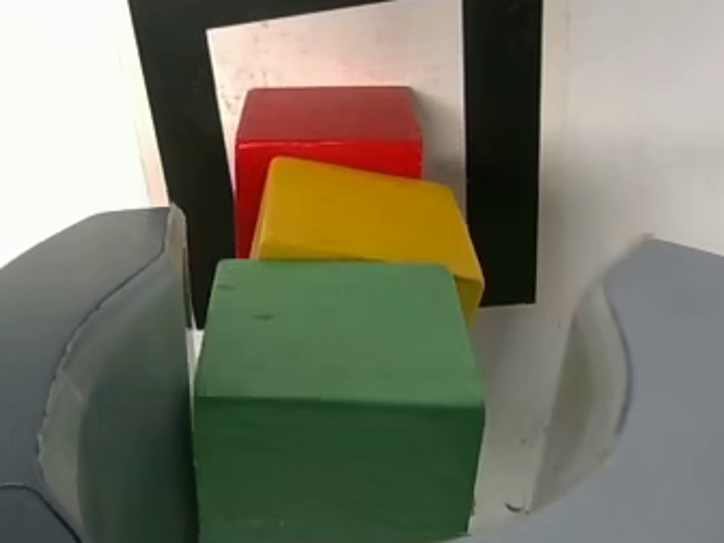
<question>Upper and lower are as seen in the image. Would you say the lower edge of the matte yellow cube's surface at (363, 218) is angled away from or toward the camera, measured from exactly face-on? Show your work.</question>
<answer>Normal (right, down, forward): x=0.25, y=-0.83, z=-0.50
Result: toward the camera</answer>
